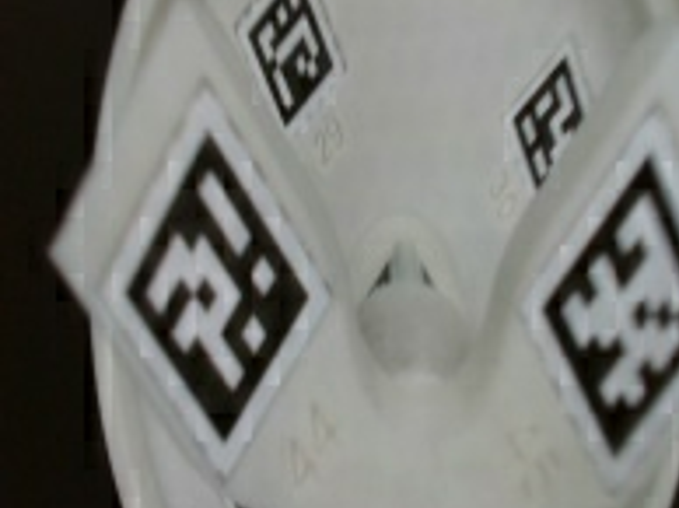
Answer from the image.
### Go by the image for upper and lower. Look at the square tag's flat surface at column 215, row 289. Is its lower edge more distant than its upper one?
Yep.

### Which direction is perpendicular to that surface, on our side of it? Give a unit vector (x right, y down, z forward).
(-0.10, 0.22, -0.97)

